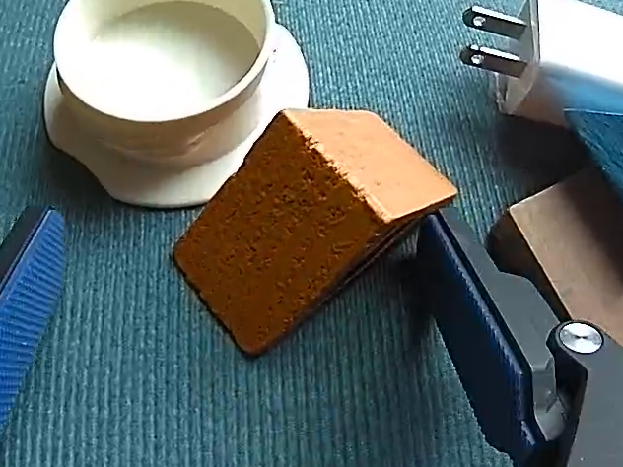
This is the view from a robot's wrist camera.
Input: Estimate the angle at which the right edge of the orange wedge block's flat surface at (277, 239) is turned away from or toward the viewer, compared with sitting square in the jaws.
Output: 37° toward the viewer.
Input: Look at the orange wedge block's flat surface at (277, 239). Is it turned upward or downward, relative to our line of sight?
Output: Downward.
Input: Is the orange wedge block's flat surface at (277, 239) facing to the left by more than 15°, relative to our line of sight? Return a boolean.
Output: True
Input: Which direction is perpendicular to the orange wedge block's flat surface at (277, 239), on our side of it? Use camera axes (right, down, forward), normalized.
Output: x=-0.49, y=0.18, z=-0.85
